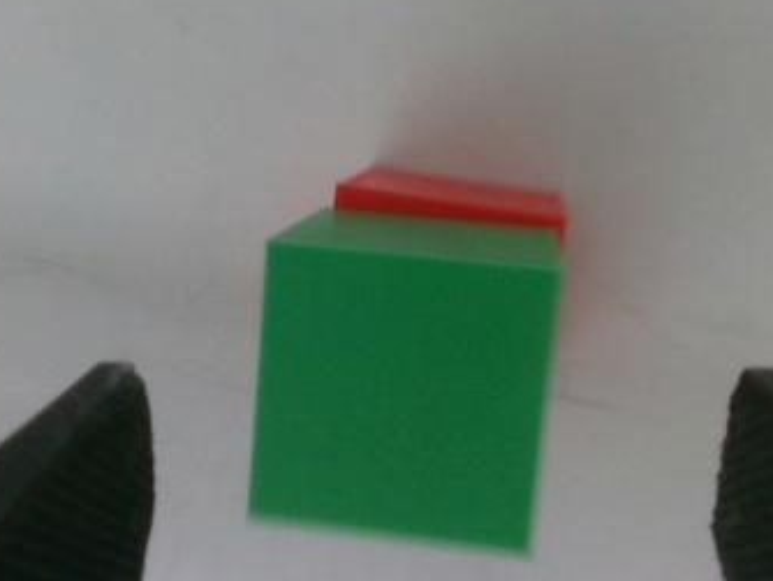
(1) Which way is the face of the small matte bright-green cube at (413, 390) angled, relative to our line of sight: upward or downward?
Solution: Down
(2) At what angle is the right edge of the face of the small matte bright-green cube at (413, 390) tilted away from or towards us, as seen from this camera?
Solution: Towards by 4 degrees
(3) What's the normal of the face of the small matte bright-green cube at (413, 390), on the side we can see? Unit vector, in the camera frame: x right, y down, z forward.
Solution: (-0.08, 0.26, -0.96)
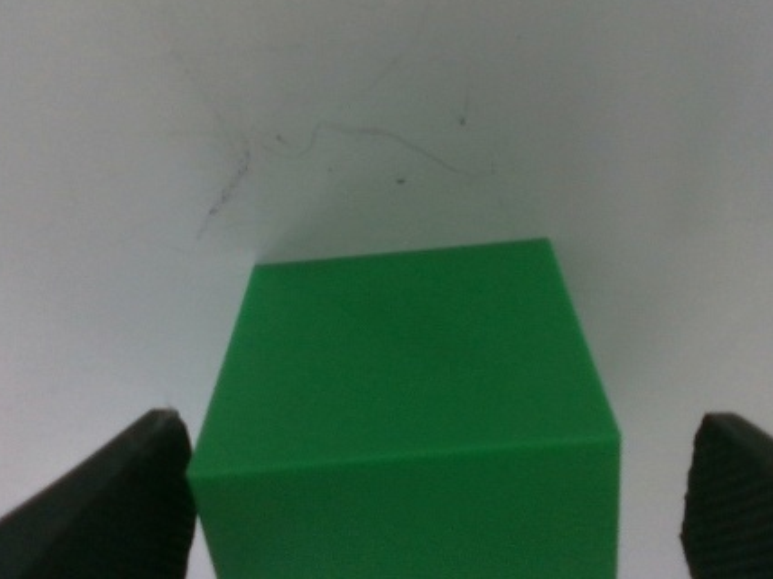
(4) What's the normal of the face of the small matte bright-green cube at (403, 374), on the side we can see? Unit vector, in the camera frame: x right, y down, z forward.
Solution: (-0.09, -0.87, -0.49)
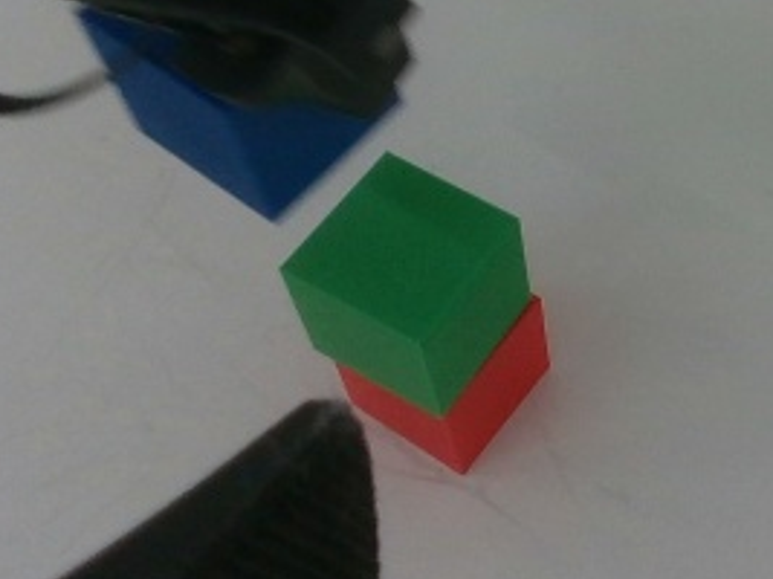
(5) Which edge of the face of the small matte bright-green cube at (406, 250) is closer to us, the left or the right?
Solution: Right
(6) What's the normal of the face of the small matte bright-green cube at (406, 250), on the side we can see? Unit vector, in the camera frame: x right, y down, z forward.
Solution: (-0.14, -0.46, -0.88)
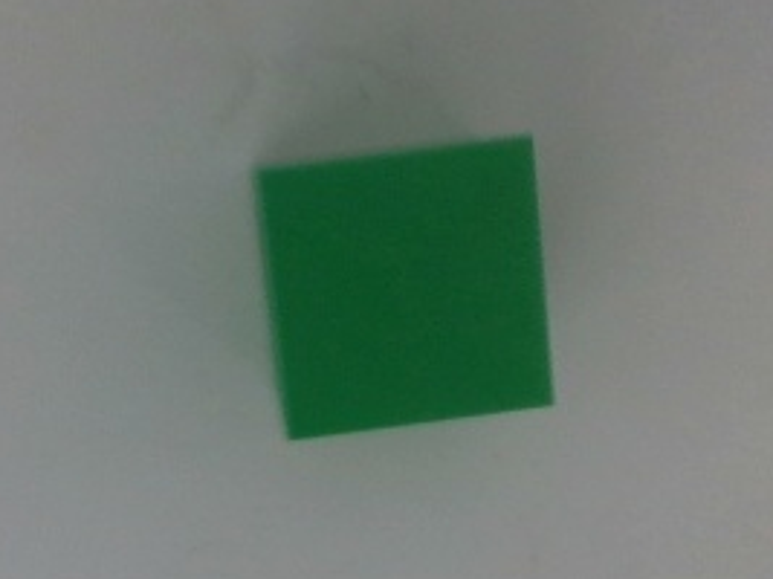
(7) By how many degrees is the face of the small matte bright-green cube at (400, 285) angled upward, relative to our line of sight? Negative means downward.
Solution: -4
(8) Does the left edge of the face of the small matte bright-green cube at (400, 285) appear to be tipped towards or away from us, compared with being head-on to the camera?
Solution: Towards
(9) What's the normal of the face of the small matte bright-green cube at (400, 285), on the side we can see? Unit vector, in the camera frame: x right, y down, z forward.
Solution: (0.15, 0.07, -0.99)
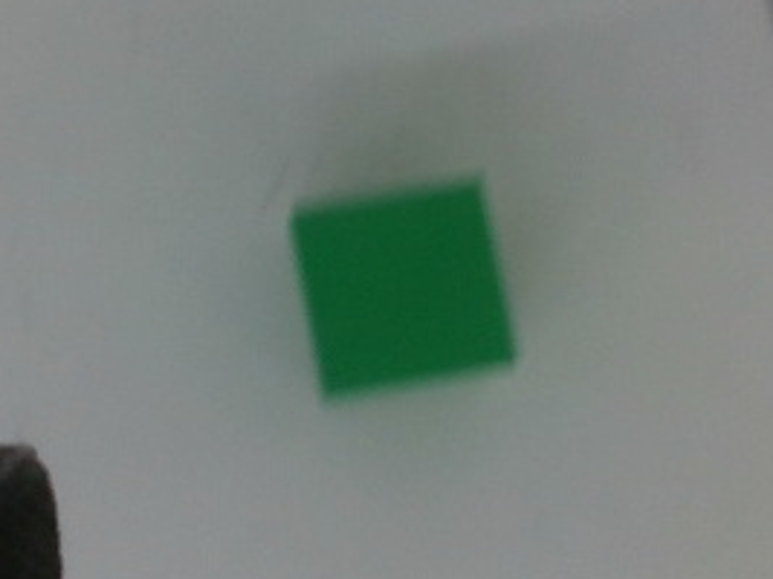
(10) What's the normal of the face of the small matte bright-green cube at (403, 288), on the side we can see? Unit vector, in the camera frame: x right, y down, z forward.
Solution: (0.07, -0.08, -0.99)
